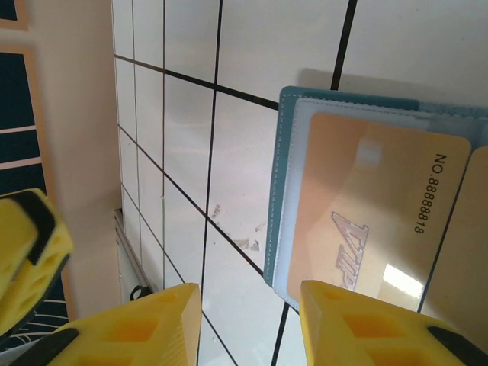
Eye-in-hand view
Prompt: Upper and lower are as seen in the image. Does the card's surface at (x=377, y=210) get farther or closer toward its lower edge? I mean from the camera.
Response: farther

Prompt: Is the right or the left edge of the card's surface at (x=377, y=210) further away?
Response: left

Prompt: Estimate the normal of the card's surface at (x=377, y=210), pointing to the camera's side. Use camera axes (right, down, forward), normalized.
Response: [-0.82, 0.13, -0.56]

